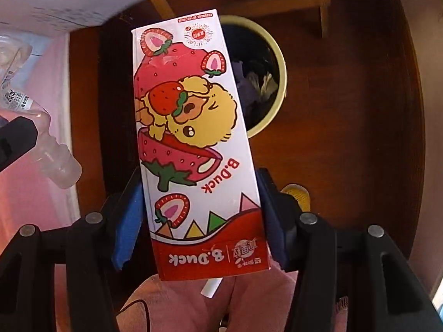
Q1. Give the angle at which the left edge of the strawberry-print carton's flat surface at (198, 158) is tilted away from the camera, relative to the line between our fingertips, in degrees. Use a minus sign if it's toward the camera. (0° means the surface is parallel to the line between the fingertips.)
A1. 8

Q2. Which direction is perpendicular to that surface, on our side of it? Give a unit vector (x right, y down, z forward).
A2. [-0.07, -0.08, -0.99]

